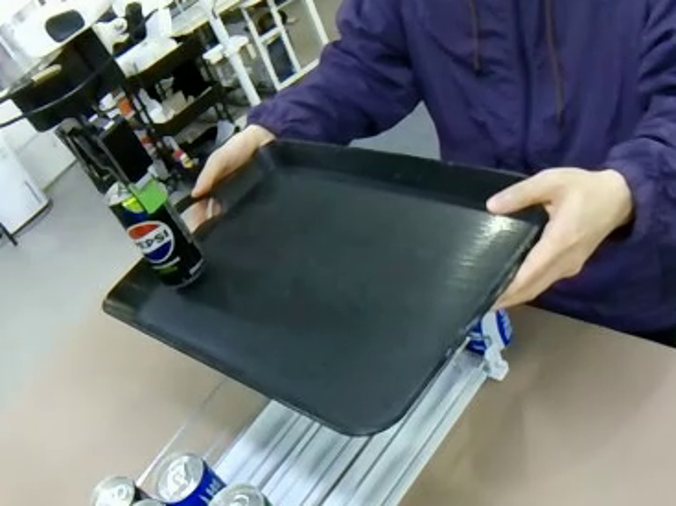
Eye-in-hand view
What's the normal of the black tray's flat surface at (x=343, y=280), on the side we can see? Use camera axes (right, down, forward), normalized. [-0.43, -0.69, -0.58]
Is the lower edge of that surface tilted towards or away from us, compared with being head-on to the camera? Towards us.
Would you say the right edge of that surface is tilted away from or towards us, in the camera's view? Towards us.
